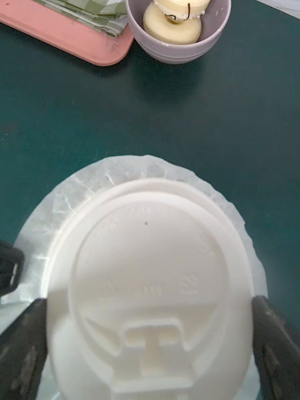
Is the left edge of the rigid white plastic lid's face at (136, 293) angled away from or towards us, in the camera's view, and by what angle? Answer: towards us by 3 degrees
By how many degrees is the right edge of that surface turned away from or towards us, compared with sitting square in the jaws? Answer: away from us by 4 degrees
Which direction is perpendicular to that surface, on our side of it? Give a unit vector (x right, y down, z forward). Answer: x=0.10, y=-0.32, z=-0.94
